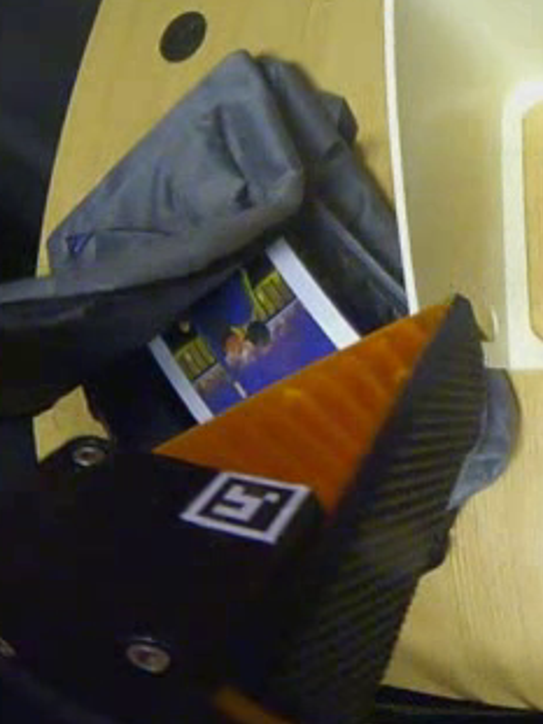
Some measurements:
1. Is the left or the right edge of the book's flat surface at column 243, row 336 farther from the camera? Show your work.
Normal (right, down, forward): x=-0.52, y=0.05, z=-0.85
Result: Left
